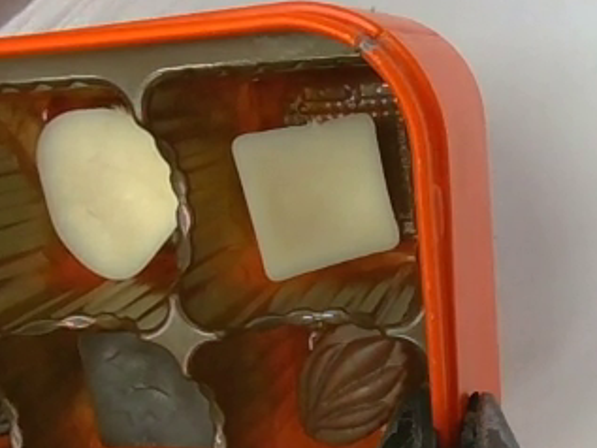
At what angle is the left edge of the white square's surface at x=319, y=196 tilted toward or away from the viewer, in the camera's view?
Away by 10 deg
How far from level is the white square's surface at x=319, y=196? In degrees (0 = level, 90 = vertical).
13 deg
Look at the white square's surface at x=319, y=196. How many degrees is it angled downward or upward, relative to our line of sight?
Down by 8 deg
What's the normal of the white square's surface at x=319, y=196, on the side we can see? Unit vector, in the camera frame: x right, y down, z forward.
[-0.20, 0.16, -0.97]
